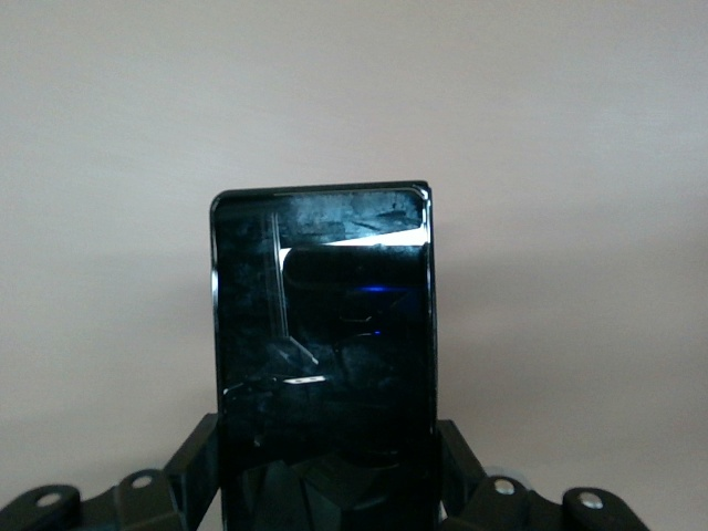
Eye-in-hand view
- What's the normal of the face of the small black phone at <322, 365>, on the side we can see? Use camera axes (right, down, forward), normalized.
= [-0.02, 0.04, -1.00]
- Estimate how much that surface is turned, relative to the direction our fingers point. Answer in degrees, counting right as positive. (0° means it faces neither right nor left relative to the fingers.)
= -1
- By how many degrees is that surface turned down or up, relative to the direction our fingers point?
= up by 2 degrees
